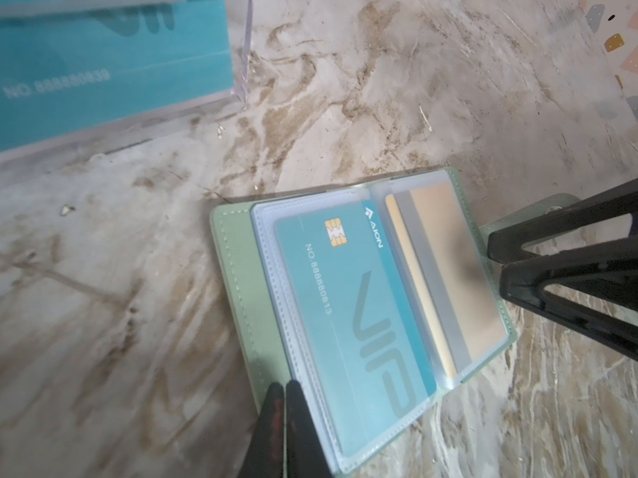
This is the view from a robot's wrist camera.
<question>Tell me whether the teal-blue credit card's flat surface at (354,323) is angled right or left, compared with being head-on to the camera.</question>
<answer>Right.</answer>
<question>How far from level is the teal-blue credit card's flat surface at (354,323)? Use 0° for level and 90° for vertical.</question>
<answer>1 degree.</answer>
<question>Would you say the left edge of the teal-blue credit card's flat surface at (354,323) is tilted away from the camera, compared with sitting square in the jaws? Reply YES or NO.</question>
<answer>NO</answer>
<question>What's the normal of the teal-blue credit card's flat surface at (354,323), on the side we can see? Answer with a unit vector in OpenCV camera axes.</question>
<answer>[0.51, -0.26, -0.82]</answer>
